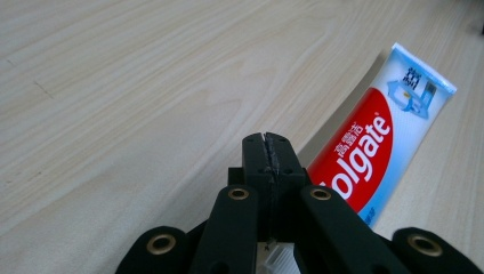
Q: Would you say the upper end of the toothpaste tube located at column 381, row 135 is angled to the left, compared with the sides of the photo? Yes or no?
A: no
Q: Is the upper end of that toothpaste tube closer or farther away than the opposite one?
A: farther away
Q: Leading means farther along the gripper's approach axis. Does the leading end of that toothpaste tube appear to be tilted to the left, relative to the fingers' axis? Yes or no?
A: no
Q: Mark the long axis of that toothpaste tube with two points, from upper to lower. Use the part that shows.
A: column 432, row 53 and column 338, row 206
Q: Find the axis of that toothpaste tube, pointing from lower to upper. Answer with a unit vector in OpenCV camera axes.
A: x=0.64, y=-0.61, z=0.47
